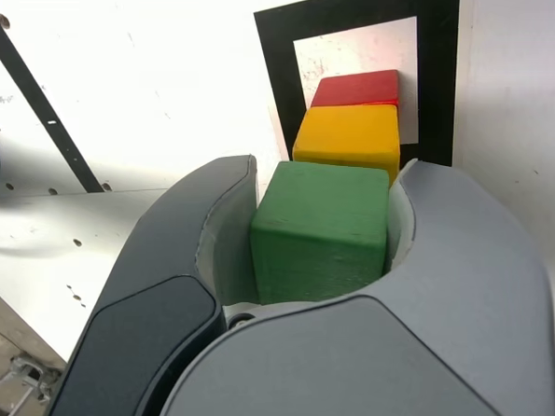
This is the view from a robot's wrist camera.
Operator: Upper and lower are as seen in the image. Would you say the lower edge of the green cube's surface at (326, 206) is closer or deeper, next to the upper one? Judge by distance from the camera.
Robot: Closer.
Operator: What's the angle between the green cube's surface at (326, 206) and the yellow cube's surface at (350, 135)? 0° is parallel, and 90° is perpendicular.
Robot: 5 degrees.
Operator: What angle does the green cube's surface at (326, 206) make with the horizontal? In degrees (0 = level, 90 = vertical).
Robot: 86 degrees.
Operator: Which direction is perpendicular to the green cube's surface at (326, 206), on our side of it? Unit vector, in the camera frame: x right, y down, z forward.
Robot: [-0.08, -0.72, -0.69]
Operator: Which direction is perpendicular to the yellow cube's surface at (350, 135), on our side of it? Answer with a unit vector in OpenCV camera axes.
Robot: [-0.15, -0.74, -0.65]
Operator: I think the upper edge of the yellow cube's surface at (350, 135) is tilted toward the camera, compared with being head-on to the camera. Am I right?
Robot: Nope.
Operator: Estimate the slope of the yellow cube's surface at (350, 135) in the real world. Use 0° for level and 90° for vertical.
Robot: 88 degrees.
